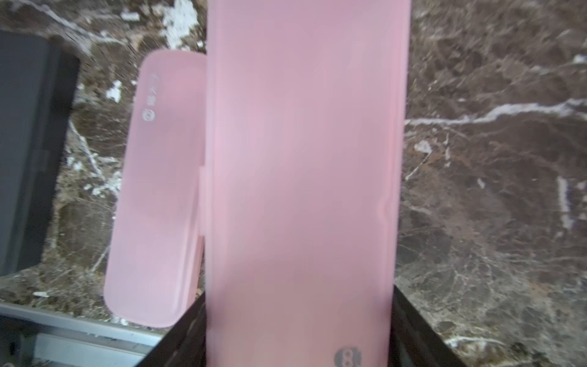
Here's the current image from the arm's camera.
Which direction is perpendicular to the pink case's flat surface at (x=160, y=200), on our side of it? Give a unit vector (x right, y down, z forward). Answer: (-0.07, -0.02, -1.00)
